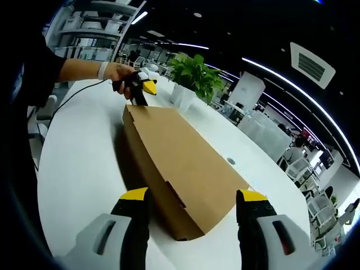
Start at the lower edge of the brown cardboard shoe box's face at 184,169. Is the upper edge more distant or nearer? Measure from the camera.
more distant
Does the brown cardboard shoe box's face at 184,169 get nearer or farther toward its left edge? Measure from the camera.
nearer
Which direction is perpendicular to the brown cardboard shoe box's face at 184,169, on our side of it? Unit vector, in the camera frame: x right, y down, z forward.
[0.40, -0.78, -0.48]
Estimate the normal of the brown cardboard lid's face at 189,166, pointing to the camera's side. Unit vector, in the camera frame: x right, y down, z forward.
[0.40, -0.78, -0.48]
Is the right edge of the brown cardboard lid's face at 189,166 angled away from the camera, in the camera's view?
yes
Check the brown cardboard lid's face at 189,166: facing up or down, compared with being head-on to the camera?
up
